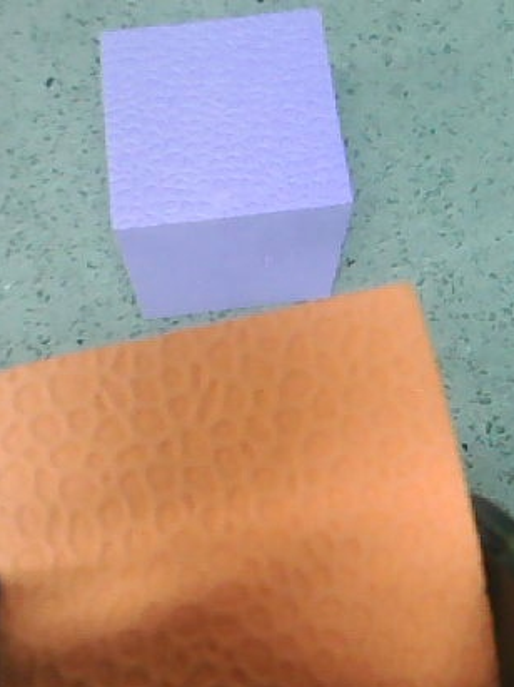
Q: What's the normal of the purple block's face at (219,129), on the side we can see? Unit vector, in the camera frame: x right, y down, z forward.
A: x=-0.01, y=-0.35, z=-0.94
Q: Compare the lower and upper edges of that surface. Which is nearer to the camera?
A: Lower.
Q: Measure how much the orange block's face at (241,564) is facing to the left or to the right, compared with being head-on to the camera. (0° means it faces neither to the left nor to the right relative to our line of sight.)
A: 4 degrees right.
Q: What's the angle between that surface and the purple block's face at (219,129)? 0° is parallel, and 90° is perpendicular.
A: 8 degrees.
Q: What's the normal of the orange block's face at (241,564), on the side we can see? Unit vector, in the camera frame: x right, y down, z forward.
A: x=0.08, y=-0.24, z=-0.97
